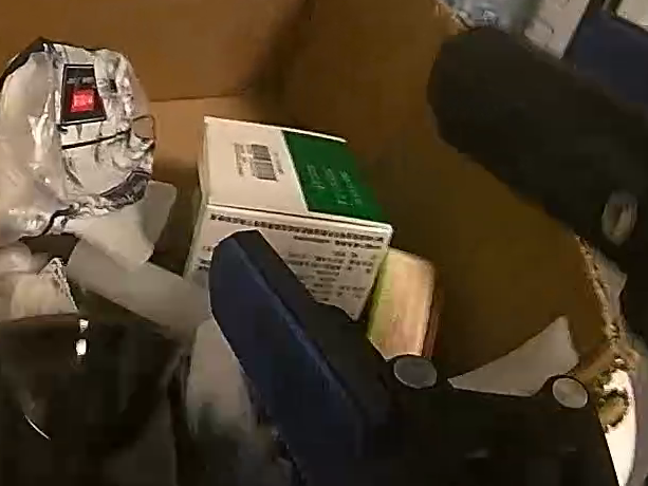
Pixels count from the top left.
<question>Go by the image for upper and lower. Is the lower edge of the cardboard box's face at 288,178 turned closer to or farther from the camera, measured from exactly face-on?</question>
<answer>closer to the camera</answer>
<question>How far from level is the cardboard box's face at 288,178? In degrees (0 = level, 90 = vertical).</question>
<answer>24°</answer>
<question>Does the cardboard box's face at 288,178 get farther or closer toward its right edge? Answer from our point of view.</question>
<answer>farther</answer>
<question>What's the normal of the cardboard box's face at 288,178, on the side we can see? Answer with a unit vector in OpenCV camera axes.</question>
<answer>x=0.27, y=-0.83, z=-0.49</answer>
